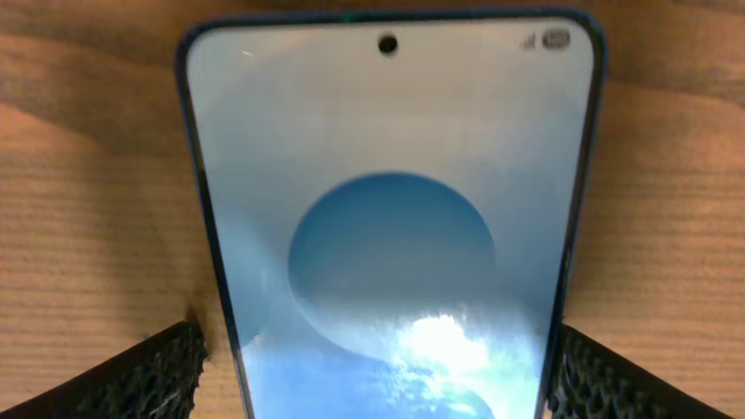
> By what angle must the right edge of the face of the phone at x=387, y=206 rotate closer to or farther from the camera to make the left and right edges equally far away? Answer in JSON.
{"turn": "closer", "degrees": 2}
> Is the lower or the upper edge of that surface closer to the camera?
upper
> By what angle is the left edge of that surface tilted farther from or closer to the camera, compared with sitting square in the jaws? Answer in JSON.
{"direction": "none", "degrees": 0}
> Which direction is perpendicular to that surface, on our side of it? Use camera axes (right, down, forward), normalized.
(0.00, 0.32, -0.95)
